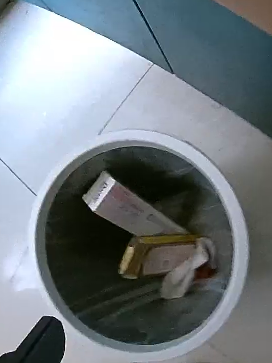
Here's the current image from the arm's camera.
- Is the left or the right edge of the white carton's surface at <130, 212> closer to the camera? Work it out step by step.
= Normal (right, down, forward): (0.31, 0.50, -0.81)
Result: Left.
